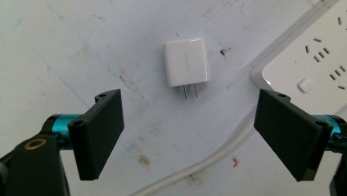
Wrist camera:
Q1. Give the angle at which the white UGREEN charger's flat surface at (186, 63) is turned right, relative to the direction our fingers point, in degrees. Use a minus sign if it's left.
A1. -2

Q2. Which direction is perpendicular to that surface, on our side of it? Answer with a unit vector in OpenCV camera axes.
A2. (-0.03, 0.01, -1.00)

